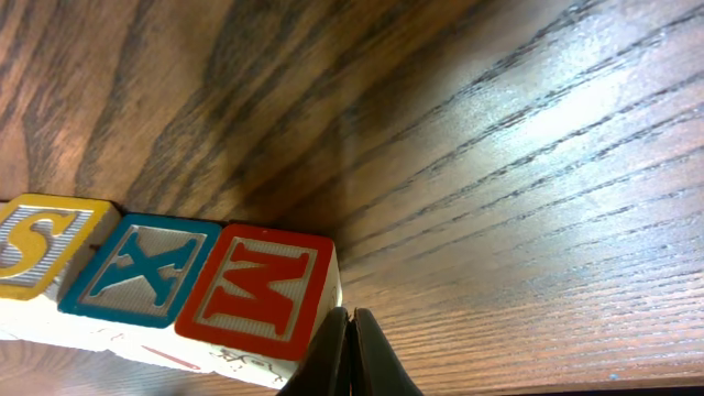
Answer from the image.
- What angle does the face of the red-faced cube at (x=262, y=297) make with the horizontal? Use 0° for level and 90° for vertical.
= 88 deg
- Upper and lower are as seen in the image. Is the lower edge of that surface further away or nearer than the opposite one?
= nearer
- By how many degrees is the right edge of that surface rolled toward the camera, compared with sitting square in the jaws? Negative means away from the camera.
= -1
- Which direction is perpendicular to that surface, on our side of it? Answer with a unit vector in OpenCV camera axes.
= x=0.03, y=-0.65, z=-0.76
